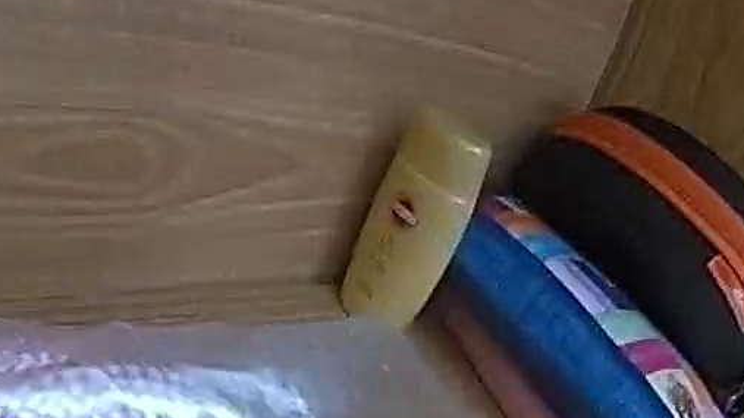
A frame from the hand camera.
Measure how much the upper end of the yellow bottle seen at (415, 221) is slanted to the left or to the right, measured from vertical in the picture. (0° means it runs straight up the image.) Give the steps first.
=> Ends: upper (457, 119); lower (369, 322)
Result: to the right by 23°
